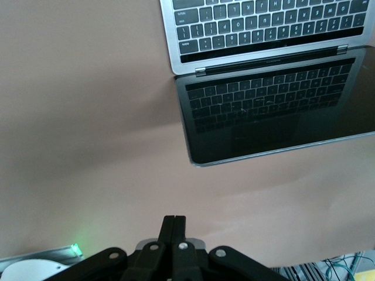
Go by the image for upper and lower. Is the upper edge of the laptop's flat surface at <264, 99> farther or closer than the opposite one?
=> Farther.
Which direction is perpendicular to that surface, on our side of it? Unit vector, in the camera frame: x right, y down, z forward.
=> (-0.12, -0.80, -0.59)
